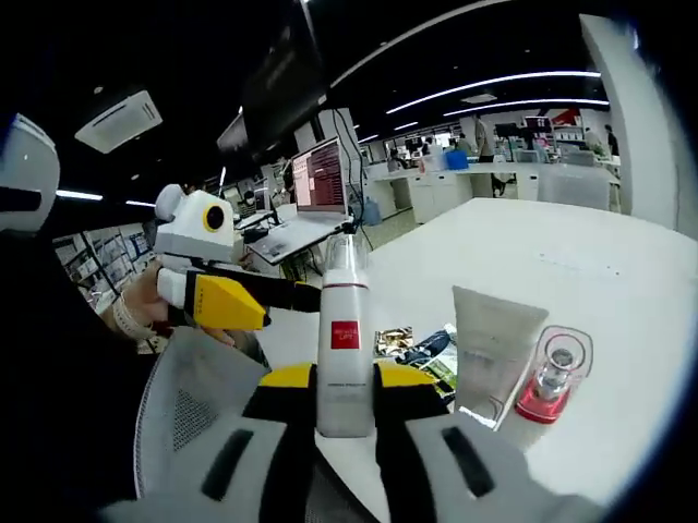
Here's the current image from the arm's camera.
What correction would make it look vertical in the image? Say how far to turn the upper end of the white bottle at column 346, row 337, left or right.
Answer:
turn it 1° left
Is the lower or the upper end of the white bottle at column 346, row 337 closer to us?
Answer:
lower
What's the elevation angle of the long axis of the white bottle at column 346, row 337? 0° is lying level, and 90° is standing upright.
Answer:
29°
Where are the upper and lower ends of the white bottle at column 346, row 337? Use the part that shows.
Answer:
column 348, row 235 and column 343, row 437
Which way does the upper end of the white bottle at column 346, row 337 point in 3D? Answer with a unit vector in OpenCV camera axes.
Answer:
(0.02, -0.80, 0.60)
